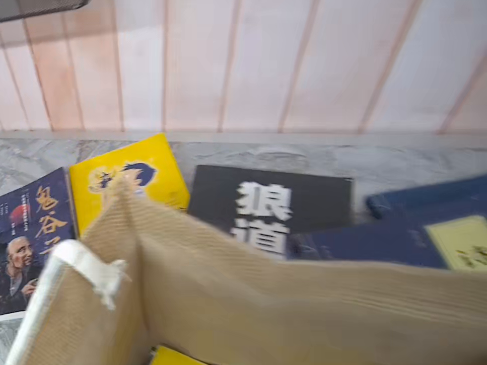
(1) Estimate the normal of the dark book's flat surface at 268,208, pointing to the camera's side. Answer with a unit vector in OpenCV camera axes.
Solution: x=0.17, y=-0.64, z=-0.75
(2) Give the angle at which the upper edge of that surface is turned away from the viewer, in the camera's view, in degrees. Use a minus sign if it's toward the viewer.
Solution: 37
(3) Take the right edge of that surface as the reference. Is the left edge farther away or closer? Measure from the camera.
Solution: closer
